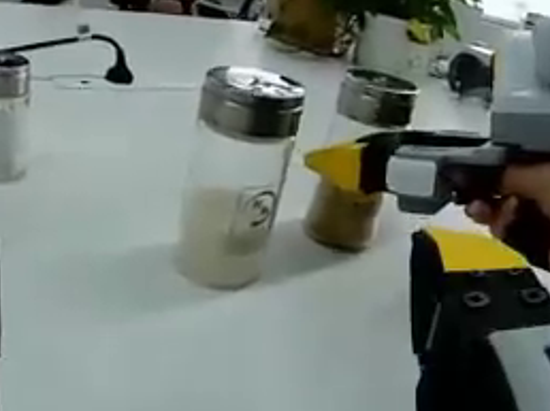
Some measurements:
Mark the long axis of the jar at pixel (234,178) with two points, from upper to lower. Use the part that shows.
(255,69) and (212,286)
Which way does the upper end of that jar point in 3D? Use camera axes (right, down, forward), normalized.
(0.20, -0.86, -0.47)
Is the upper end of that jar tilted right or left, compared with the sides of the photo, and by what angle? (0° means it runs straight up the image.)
right by 11°
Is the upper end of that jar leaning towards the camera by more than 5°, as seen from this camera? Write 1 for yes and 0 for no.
1
